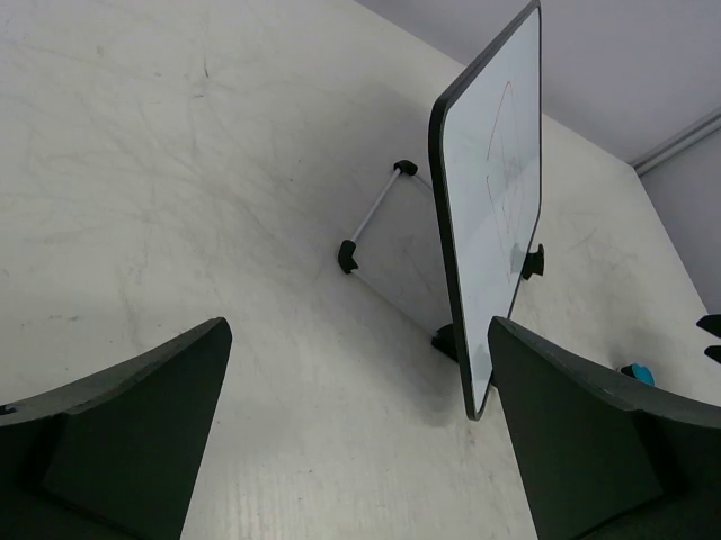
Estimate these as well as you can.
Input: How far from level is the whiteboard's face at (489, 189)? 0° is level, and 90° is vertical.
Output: 40 degrees
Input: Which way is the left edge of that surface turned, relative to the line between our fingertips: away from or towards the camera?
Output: towards the camera
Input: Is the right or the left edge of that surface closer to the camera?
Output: the left edge
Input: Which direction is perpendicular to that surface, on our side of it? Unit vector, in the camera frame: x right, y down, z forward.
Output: x=0.88, y=0.09, z=-0.47
